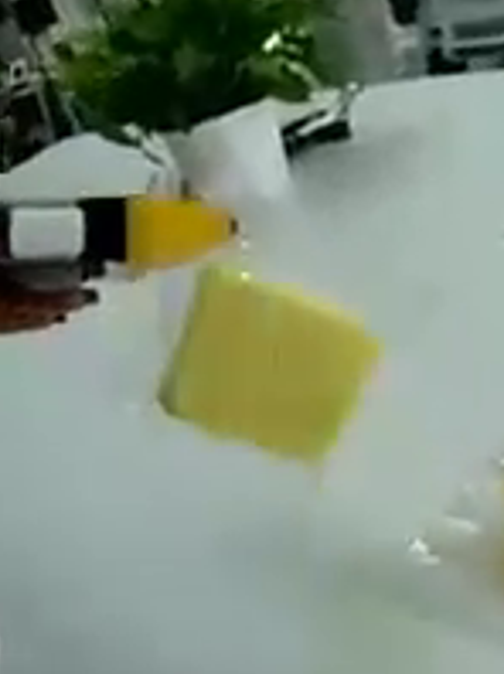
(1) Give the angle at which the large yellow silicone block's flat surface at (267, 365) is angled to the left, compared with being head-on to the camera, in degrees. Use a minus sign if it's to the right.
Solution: -3
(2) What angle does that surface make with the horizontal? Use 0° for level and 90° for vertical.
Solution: 67 deg
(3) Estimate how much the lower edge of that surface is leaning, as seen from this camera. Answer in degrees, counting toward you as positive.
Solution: -8
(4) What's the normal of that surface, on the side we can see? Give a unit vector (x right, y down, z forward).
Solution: (0.03, 0.09, -1.00)
